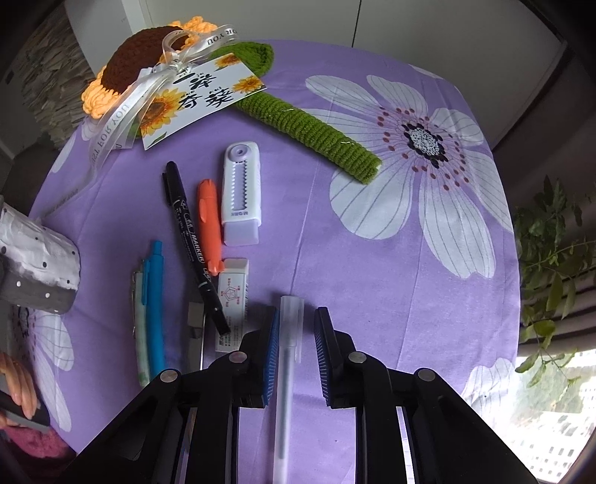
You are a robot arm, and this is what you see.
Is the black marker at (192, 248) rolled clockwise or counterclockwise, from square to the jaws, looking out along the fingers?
counterclockwise
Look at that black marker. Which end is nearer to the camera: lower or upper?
the lower end
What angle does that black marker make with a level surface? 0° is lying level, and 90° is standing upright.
4 degrees
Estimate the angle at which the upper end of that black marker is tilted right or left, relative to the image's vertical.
19 degrees left
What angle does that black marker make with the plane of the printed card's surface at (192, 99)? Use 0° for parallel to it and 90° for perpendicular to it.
10 degrees
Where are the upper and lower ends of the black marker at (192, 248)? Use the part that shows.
(168, 161) and (226, 333)
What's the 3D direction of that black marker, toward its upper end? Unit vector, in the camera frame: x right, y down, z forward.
(-0.48, -0.81, 0.35)
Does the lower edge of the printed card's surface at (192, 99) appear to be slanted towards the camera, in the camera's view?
yes
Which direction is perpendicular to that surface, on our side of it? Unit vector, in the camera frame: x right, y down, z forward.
(0.04, -0.23, -0.97)
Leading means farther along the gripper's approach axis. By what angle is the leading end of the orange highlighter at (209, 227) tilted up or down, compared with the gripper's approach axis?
60 degrees up
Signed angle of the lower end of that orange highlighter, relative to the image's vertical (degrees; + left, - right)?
-5
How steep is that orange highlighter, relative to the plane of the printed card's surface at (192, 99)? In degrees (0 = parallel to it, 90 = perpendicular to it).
5 degrees
